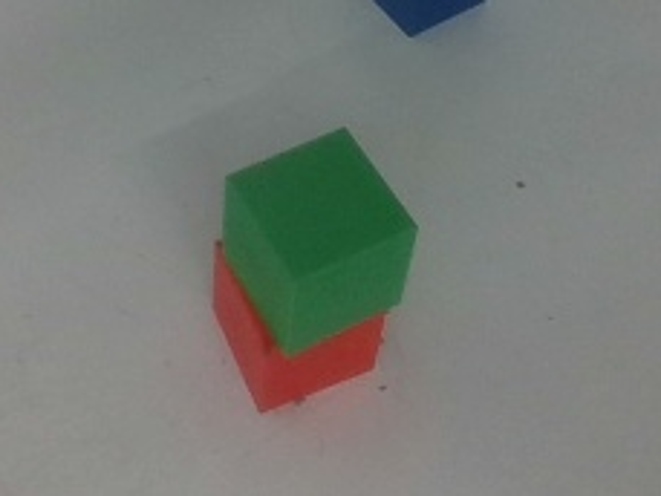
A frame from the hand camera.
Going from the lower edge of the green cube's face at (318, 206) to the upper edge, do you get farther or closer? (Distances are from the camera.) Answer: Farther.
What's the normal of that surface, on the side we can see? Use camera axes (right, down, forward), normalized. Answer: [0.05, -0.48, -0.88]
